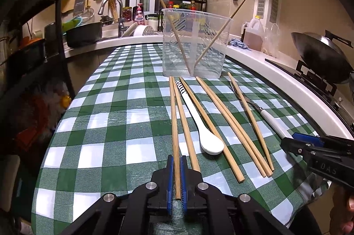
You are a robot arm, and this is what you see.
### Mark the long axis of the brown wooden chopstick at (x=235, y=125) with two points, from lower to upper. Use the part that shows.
(x=268, y=177) and (x=196, y=76)

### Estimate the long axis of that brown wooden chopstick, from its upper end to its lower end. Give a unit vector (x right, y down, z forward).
[0.22, 0.63, -0.75]

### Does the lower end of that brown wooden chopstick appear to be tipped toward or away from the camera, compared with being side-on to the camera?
toward

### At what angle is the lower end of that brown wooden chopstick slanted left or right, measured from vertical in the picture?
right by 36 deg

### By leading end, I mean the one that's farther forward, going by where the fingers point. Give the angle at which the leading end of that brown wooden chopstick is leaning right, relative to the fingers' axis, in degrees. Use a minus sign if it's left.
-14

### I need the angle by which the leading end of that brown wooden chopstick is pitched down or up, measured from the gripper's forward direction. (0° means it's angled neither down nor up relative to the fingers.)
up by 28 deg

